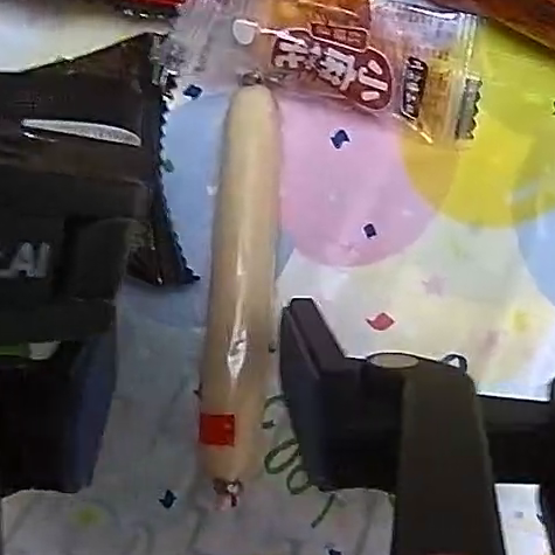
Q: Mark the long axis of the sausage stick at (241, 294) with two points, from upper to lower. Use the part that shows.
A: (257, 84) and (222, 502)
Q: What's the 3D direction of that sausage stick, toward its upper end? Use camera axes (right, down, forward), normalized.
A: (0.07, -0.99, 0.10)
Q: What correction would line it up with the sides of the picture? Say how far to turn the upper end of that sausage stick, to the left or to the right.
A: Turn it 5 deg left
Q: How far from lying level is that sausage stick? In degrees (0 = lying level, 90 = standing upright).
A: 3 deg
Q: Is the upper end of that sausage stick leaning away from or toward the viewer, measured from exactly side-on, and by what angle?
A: 5 deg away
